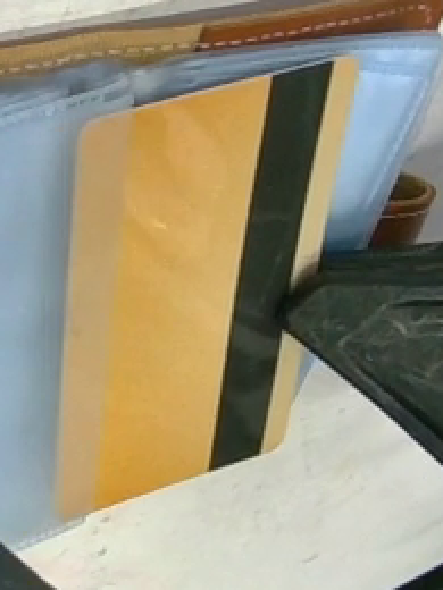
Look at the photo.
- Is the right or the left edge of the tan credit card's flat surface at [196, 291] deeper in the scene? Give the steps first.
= Normal (right, down, forward): [0.63, 0.51, -0.59]
Result: the right edge
